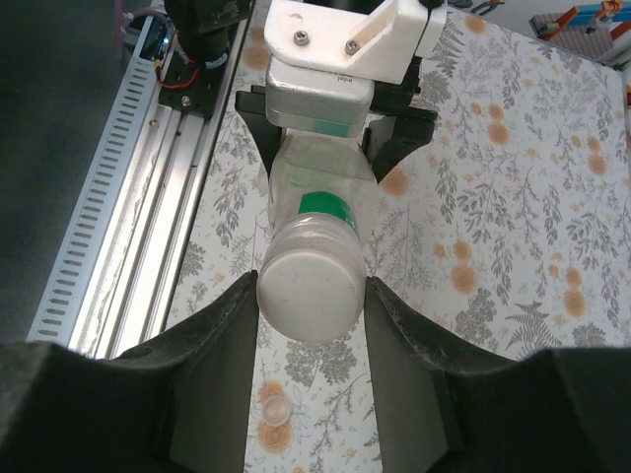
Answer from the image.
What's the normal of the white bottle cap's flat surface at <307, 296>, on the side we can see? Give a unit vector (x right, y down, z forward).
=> [-0.07, 0.35, -0.93]
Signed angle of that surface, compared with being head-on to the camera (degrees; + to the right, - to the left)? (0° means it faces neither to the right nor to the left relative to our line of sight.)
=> -6
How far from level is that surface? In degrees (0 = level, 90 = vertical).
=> 39 degrees.
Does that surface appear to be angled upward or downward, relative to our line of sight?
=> Down.
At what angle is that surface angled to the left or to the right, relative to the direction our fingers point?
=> 4 degrees left.
